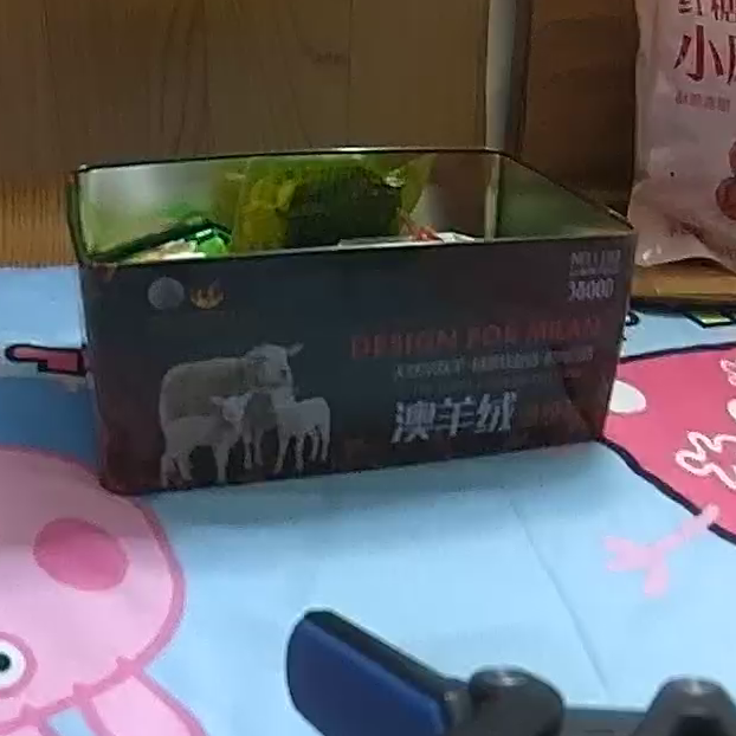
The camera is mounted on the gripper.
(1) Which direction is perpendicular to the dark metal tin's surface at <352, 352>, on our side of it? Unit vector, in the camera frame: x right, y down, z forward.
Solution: [0.33, 0.46, -0.83]
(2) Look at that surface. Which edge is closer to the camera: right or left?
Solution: The left edge.
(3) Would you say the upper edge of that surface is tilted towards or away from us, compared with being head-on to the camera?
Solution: Towards us.
